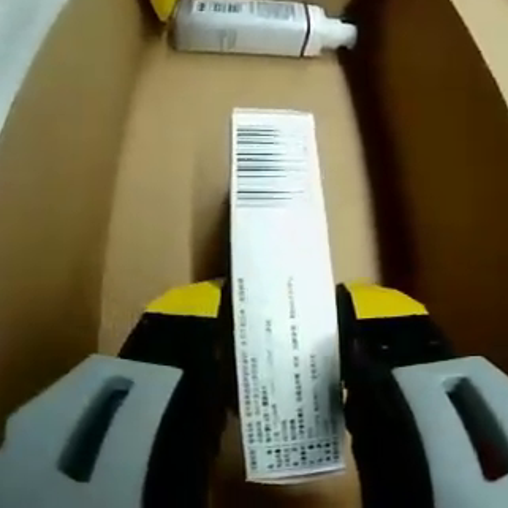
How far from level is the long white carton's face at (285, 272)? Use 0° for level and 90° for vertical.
1°
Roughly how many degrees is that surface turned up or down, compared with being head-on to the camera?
7° up
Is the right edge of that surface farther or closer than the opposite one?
farther
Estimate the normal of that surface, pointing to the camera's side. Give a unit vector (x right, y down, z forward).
[0.08, -0.17, -0.98]
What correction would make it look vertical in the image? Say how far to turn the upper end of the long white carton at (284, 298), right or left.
turn it 6° right
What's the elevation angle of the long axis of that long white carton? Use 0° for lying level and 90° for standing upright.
1°
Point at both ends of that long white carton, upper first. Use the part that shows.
(265, 106) and (303, 482)
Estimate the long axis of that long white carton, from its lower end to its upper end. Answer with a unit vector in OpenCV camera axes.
[-0.07, -0.98, 0.17]
